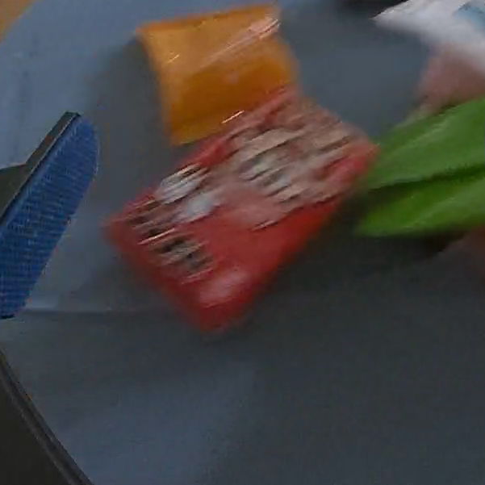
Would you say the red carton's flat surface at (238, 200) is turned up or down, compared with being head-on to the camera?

Up.

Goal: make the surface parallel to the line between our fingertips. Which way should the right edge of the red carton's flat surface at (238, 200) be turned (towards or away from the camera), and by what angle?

Turn it towards the camera by 3 degrees.

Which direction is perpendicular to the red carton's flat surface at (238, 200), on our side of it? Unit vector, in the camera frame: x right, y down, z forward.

(-0.01, -0.36, -0.93)

